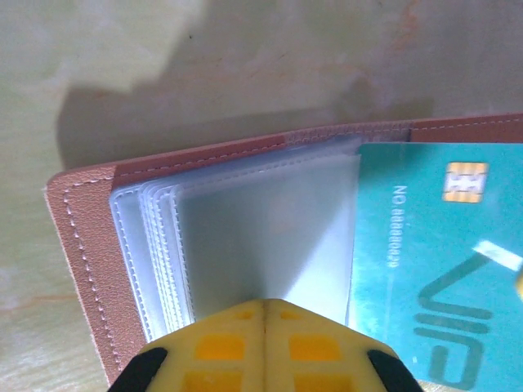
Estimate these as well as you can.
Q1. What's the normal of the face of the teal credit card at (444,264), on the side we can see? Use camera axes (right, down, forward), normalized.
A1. (-0.39, 0.30, -0.87)

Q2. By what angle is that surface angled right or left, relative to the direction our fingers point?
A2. 22° left.

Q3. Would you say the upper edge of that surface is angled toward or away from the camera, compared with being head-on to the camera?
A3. Toward.

